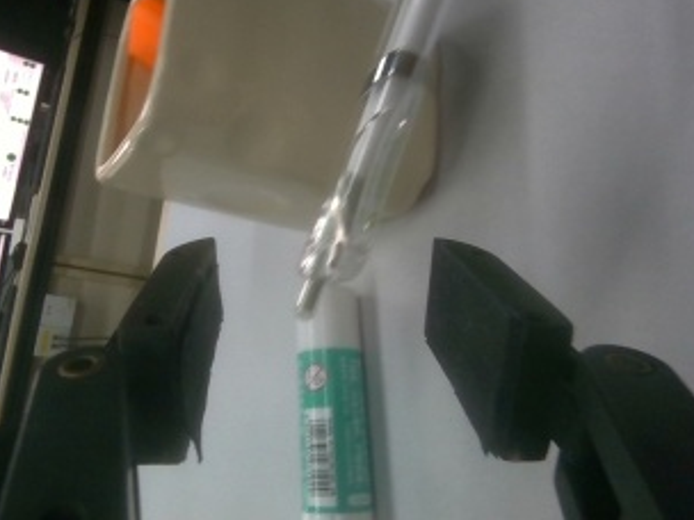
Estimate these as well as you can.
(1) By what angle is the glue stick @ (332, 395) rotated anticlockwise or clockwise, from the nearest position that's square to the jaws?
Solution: anticlockwise by 1 degree
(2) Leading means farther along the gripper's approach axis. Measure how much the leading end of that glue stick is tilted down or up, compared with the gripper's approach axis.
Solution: up by 50 degrees
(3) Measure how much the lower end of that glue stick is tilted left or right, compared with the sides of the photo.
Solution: right by 2 degrees
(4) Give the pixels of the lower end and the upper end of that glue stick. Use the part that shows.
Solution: (337, 519) and (327, 286)
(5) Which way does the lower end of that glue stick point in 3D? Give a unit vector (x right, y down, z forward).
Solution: x=0.05, y=0.94, z=-0.34
